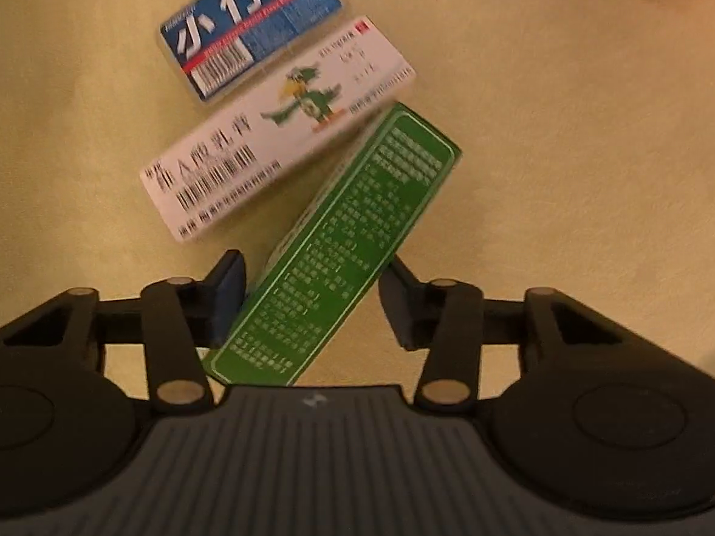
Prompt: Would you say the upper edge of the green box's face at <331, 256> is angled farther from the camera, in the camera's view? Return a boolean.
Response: False

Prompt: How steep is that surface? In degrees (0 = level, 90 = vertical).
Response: 16 deg.

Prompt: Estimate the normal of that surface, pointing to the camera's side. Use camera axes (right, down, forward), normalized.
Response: (0.16, 0.17, -0.97)

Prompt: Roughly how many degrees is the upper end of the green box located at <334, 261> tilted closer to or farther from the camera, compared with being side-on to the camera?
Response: Closer by 4 deg.

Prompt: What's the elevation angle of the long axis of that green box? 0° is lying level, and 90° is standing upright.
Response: 7 deg.

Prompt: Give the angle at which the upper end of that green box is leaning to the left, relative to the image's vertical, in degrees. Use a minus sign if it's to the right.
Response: -36

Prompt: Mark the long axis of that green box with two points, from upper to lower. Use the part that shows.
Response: <431, 123> and <233, 393>

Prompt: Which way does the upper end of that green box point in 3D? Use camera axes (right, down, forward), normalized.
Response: (0.58, -0.81, -0.05)

